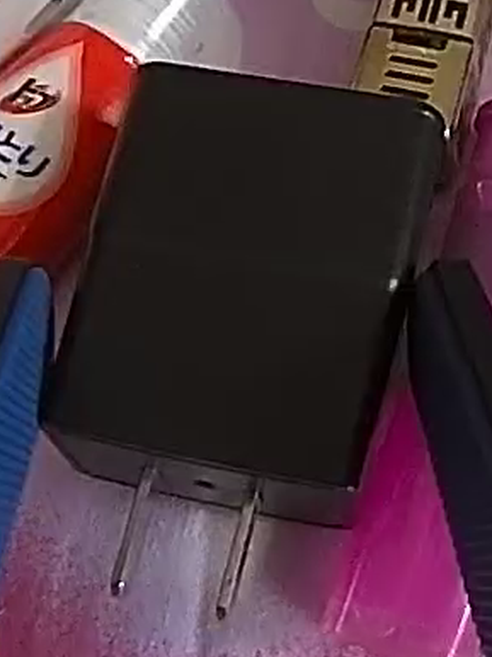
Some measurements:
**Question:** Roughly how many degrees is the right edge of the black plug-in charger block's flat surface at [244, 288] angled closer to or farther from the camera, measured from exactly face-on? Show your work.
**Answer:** Normal (right, down, forward): x=-0.10, y=-0.20, z=-0.97
Result: Closer by 6 degrees

